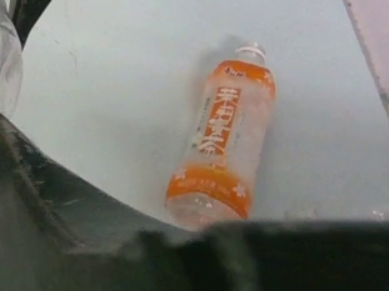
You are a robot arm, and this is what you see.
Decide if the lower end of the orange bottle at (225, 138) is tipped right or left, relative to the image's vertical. Left
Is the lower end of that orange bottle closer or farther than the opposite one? Closer
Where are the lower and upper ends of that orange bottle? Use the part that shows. (199, 233) and (251, 44)
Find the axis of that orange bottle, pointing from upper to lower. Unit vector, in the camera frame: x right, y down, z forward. [-0.25, 0.79, -0.56]
